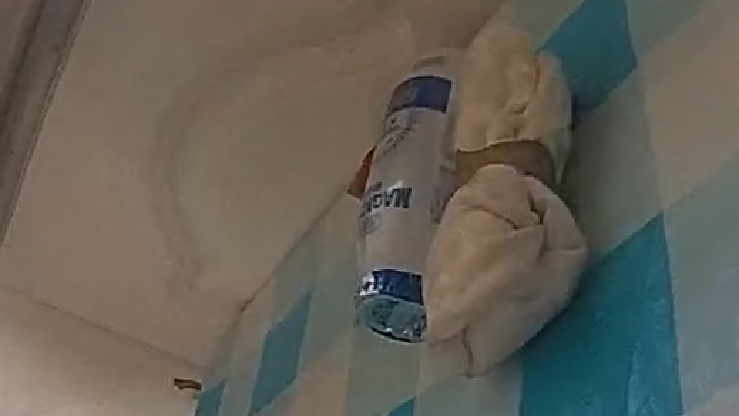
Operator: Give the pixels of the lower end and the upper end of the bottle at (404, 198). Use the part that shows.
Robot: (378, 339) and (427, 56)
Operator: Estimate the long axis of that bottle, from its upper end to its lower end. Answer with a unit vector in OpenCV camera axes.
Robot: x=-0.17, y=0.90, z=-0.41
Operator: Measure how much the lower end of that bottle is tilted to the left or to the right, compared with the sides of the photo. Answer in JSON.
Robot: {"direction": "left", "degrees": 10}
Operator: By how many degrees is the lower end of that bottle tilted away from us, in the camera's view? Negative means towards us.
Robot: -26
